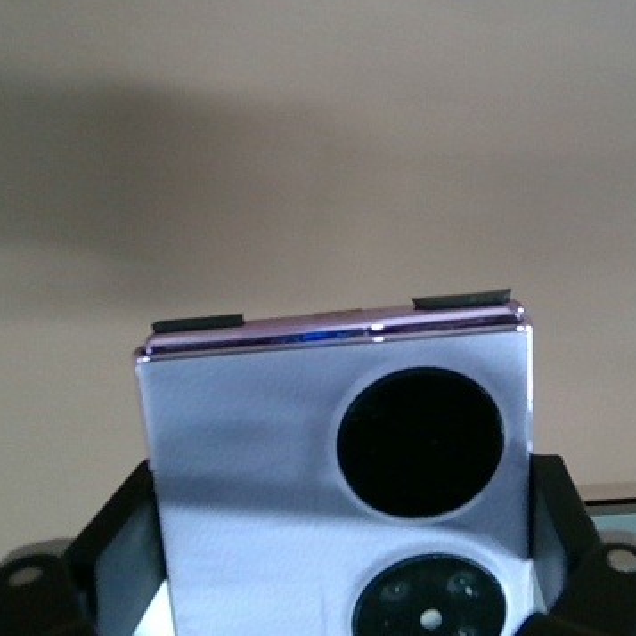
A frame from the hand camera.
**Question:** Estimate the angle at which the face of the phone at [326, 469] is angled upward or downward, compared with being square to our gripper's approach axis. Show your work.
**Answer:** Normal (right, down, forward): [-0.08, 0.32, -0.95]
Fingers: [0.11, -0.23, 0.97]
Result: 5 degrees downward.

